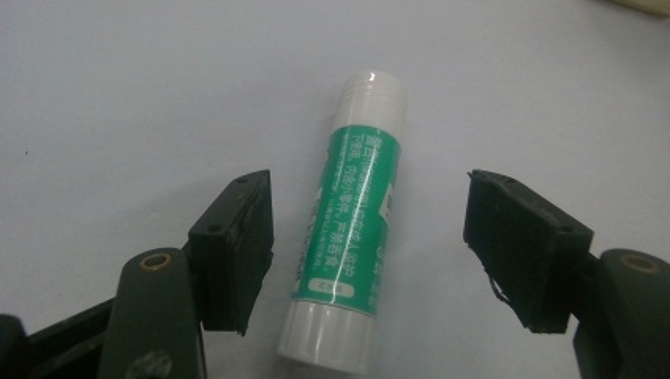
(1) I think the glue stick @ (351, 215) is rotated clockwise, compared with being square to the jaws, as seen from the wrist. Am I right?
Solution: yes
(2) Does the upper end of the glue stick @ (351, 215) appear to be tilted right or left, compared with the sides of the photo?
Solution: right
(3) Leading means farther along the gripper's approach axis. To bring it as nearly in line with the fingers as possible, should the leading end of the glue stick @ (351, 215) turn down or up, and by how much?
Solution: turn it 47 degrees down
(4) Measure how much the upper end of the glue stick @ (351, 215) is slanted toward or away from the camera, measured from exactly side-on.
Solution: 25 degrees away
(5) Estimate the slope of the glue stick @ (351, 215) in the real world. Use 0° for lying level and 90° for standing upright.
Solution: 1 degree
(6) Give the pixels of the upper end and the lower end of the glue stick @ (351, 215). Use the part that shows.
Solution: (379, 71) and (322, 366)
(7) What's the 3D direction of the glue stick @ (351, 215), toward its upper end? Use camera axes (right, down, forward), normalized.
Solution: x=0.20, y=-0.89, z=0.41
